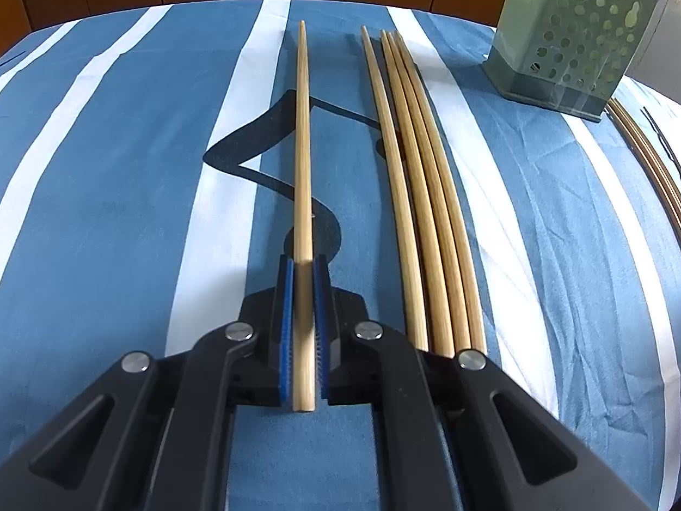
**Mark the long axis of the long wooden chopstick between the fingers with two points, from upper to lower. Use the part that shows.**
[302, 20] and [304, 411]

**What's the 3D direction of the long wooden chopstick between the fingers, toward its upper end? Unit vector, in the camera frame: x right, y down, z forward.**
x=-0.06, y=-0.90, z=0.42

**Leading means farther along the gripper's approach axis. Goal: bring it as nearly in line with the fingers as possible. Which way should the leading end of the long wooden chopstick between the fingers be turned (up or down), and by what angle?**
turn it 37° down

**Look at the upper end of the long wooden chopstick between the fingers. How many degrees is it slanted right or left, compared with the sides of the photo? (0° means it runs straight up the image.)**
0°

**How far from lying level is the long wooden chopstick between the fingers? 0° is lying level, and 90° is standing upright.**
1°

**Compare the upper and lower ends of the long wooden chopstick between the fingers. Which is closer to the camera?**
the lower end

